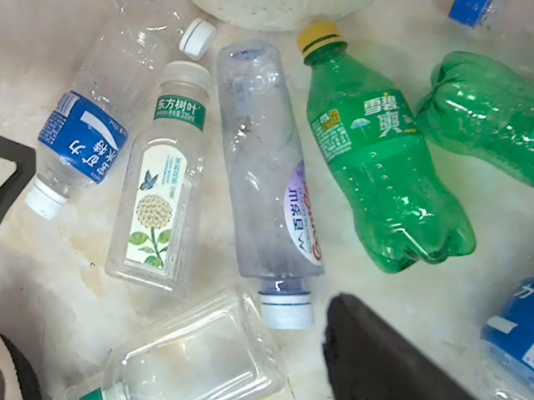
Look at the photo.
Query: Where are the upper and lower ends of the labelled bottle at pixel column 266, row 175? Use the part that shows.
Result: column 249, row 40 and column 286, row 329
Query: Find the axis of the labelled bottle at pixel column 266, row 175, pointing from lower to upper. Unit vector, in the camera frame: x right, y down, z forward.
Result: [-0.09, -0.99, 0.13]
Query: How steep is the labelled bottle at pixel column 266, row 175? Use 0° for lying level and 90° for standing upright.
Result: 2 deg.
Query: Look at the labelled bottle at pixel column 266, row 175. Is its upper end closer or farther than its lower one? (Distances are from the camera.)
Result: Farther.
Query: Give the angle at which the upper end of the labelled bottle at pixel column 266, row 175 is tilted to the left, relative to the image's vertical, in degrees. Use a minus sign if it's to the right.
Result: 7
